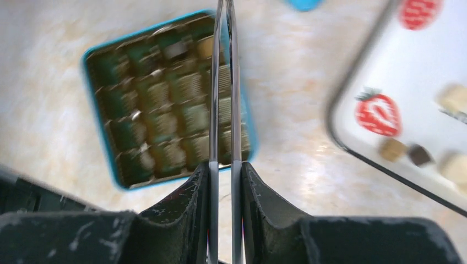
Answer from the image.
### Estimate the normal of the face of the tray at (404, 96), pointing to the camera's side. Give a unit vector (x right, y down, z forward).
(-0.12, 0.08, -0.99)

